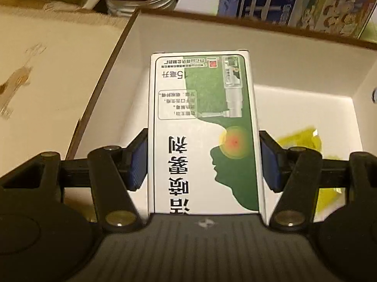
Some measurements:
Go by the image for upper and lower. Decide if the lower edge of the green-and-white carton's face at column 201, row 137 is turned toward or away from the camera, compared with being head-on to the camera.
Toward
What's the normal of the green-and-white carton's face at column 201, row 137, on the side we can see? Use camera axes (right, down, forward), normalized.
x=-0.03, y=-0.27, z=-0.96
